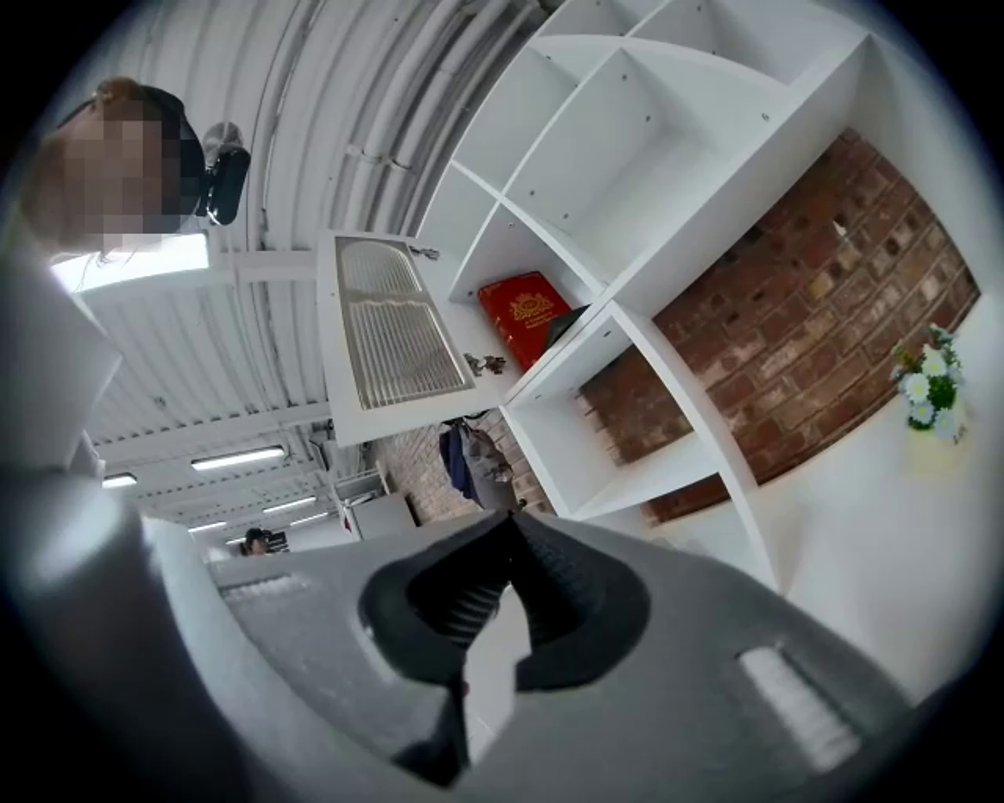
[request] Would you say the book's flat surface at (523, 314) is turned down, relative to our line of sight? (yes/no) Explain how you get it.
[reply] Normal (right, down, forward): x=-0.01, y=-0.34, z=-0.94
Result: no
